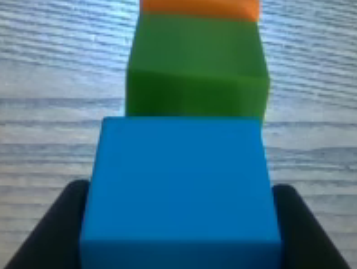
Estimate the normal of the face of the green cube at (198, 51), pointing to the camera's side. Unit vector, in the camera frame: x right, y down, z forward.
[0.07, -0.77, -0.64]

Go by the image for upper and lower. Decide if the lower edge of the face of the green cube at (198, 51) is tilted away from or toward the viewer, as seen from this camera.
toward the viewer

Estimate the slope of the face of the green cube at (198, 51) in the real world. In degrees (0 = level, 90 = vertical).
84°

